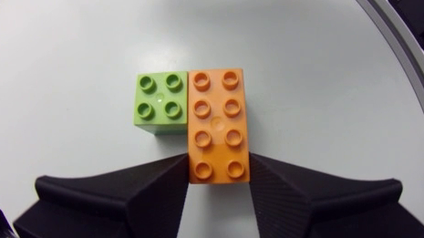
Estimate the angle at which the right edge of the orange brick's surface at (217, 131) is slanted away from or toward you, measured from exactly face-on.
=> toward me by 2°
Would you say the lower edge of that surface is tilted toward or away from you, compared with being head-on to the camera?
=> toward me
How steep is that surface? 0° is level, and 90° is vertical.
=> 5°
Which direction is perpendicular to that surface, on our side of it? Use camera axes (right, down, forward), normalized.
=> x=-0.07, y=-0.21, z=-0.98
